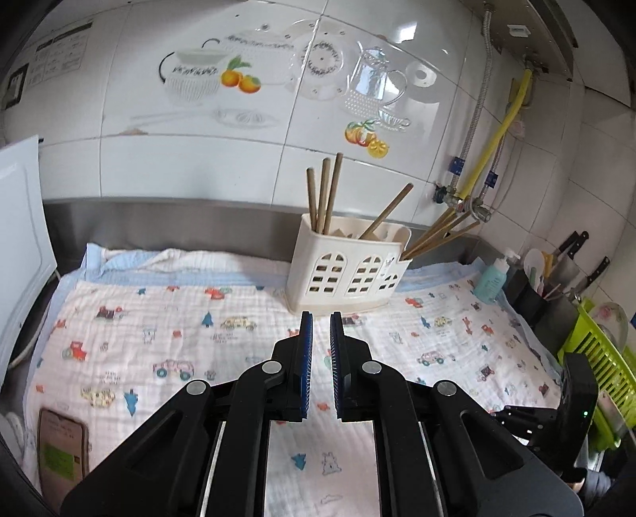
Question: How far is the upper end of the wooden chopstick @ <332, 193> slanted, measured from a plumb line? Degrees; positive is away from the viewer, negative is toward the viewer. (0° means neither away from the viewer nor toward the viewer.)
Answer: -15

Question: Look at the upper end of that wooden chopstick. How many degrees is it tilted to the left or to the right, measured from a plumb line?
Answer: To the left by 5 deg.

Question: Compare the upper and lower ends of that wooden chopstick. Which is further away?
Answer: The lower end.

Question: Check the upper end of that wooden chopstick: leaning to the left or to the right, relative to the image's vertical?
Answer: To the right.

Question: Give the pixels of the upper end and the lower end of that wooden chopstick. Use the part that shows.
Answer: <340, 152> and <325, 234>

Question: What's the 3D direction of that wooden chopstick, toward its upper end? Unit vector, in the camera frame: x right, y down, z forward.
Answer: (0.12, -0.69, -0.71)

